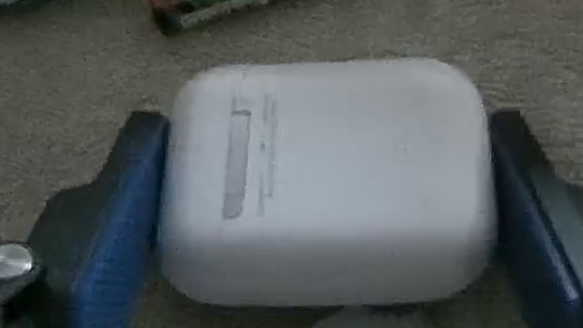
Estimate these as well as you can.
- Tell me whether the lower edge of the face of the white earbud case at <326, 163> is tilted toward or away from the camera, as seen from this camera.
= toward the camera
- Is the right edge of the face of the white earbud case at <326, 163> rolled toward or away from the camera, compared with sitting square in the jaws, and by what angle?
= 4 degrees toward the camera
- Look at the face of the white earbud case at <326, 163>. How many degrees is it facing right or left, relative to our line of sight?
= 3 degrees left
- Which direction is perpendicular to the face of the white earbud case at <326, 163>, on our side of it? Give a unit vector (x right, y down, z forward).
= x=-0.09, y=-0.39, z=-0.92
